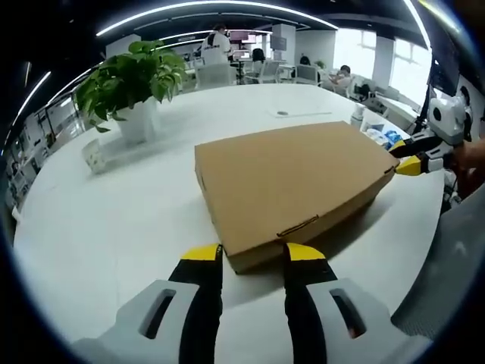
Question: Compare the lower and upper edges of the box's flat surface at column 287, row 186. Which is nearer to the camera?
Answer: The lower edge.

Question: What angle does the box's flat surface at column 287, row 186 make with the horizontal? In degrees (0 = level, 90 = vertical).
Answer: 2 degrees.

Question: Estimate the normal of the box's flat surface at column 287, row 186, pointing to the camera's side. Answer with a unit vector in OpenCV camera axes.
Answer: (-0.03, -0.69, -0.73)

